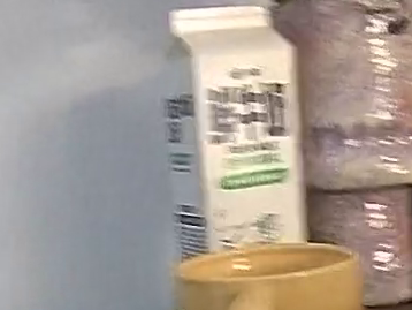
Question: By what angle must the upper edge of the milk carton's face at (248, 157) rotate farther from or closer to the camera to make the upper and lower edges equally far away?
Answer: turn it 1° closer to the camera

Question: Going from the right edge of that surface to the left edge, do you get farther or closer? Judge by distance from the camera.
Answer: closer

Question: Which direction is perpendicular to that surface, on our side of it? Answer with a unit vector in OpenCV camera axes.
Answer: x=0.36, y=-0.02, z=-0.93

